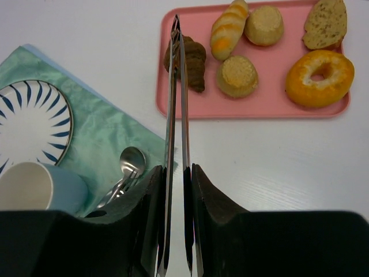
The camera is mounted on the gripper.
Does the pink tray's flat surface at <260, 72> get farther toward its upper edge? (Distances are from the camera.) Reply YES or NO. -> YES
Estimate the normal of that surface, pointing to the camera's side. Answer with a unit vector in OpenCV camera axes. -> x=-0.13, y=-0.26, z=-0.96
